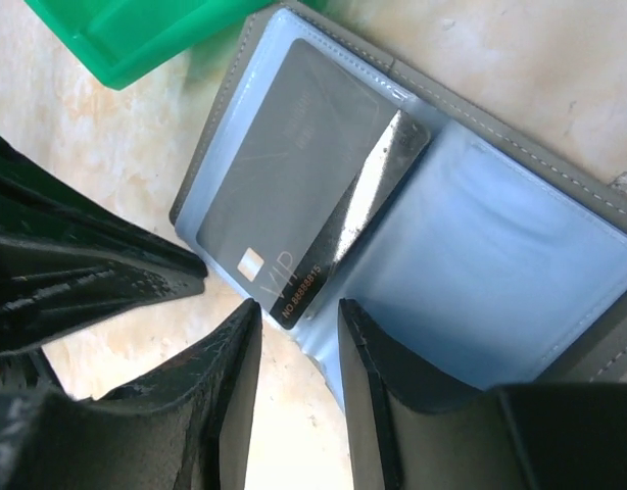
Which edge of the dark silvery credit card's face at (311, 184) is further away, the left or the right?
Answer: left
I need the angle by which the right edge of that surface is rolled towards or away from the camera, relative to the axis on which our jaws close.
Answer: 33° towards
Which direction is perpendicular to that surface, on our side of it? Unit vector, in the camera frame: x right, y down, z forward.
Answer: x=-0.54, y=0.08, z=-0.84
